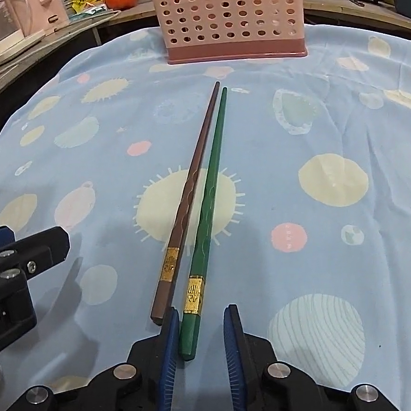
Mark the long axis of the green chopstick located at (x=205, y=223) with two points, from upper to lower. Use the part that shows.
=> (x=225, y=87) and (x=185, y=360)
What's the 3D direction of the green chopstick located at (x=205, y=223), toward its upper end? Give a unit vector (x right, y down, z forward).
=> [0.11, -0.74, 0.67]
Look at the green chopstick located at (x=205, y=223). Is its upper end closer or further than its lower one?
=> Further
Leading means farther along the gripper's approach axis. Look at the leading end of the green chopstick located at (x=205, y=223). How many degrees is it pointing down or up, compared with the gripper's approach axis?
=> 41 degrees up
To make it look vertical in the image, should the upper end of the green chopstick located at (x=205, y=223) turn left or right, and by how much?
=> Turn it 8 degrees left
